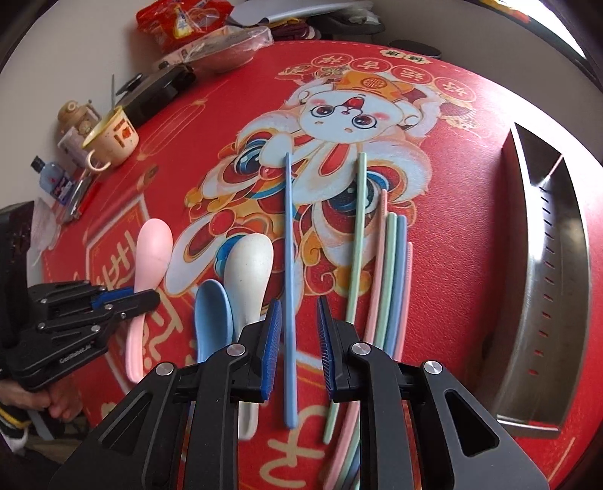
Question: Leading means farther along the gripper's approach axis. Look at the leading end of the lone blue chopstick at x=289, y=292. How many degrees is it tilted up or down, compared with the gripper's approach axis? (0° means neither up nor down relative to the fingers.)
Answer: 49° up

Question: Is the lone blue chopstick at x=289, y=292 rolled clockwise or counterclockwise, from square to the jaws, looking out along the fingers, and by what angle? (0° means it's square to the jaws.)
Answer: 2° counterclockwise

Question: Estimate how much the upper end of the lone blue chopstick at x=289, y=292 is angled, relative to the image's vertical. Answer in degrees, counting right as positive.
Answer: -1

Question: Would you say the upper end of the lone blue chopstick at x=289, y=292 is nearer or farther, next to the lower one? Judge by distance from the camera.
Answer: Farther

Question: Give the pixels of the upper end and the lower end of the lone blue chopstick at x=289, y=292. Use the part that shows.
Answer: x=289, y=152 and x=291, y=429

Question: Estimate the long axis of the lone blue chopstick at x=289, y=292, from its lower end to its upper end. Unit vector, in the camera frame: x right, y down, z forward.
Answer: x=-0.03, y=-0.89, z=0.46

